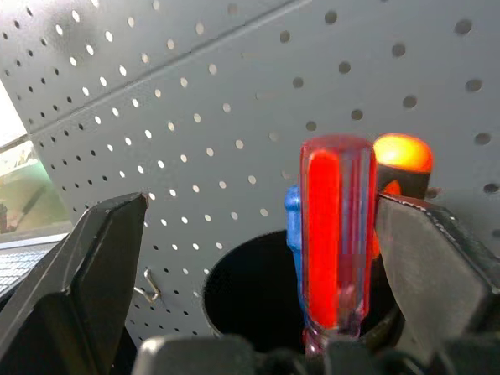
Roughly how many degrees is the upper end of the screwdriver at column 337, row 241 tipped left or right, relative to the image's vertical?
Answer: 0°
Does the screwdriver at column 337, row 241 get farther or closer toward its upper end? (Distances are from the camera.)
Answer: Closer
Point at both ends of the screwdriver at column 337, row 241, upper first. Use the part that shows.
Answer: column 336, row 135 and column 336, row 359
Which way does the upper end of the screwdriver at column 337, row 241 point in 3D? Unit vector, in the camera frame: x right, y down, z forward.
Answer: x=-0.09, y=-0.93, z=-0.36
